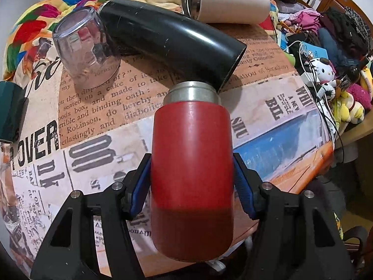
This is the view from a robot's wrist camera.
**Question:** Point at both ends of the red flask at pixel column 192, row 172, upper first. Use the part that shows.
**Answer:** column 191, row 81 and column 193, row 261

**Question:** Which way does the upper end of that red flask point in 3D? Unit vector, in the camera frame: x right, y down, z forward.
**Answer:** [0.00, -0.98, 0.20]

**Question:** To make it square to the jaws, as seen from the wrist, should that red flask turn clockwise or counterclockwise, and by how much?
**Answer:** Turn it clockwise by 1°

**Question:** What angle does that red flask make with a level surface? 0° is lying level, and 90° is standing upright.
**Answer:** 1°

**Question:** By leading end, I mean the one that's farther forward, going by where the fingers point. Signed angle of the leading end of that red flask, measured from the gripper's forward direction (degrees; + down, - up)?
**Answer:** -55

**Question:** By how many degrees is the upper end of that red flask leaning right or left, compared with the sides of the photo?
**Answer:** Left by 1°

